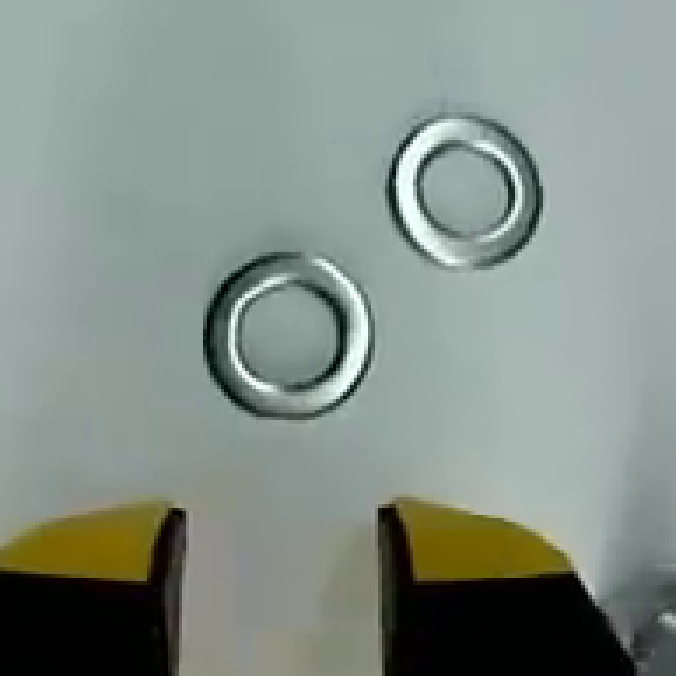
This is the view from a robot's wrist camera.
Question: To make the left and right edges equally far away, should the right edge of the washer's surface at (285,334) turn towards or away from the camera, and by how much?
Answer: 0°

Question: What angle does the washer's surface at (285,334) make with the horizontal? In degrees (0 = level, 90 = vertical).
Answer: 0°

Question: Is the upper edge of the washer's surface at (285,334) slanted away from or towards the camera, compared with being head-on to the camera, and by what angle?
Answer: 8° away

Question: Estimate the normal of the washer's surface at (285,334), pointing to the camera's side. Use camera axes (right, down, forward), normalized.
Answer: [0.08, -0.13, -0.99]

